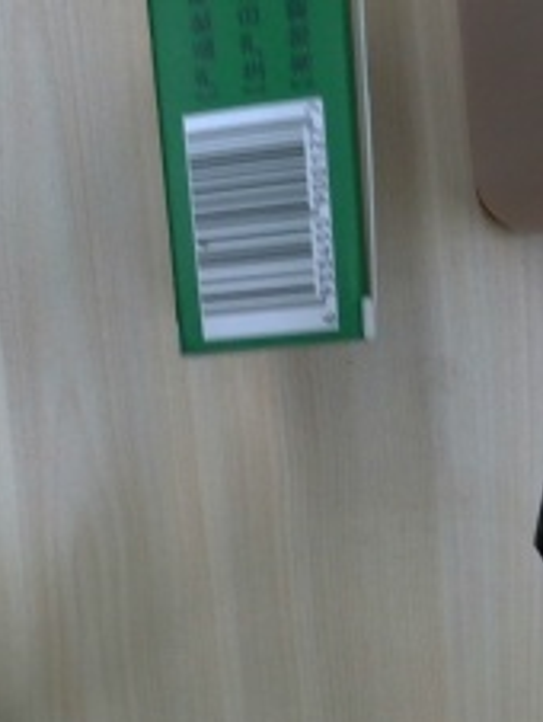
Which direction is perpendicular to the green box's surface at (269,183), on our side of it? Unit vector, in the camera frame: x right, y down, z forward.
(0.04, 0.11, -0.99)
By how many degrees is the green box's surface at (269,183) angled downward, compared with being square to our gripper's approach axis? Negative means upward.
-10
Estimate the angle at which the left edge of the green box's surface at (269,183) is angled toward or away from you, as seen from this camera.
2° toward
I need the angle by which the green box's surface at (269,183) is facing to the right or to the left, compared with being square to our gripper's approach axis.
8° left
